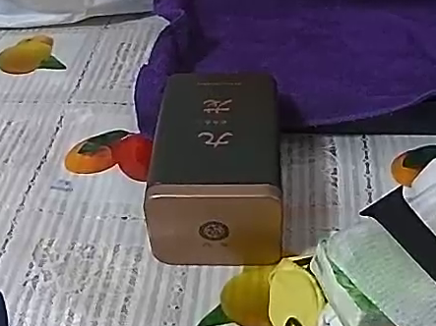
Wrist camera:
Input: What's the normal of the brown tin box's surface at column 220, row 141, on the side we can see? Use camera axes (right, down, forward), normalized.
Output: x=-0.05, y=-0.72, z=-0.69
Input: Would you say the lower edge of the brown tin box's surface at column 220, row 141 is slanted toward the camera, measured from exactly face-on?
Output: yep
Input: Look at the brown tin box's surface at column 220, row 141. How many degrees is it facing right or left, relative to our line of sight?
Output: left by 4 degrees
